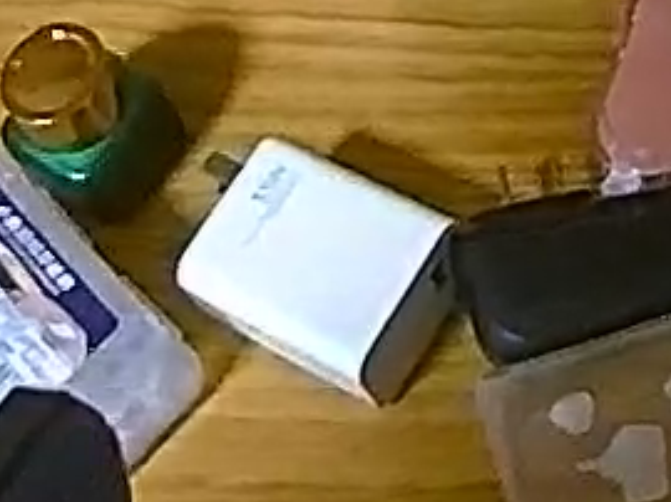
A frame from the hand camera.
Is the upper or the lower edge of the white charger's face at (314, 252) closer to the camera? lower
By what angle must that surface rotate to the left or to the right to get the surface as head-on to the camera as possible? turn it 17 degrees right
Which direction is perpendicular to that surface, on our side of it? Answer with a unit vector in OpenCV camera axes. (-0.24, -0.44, -0.86)
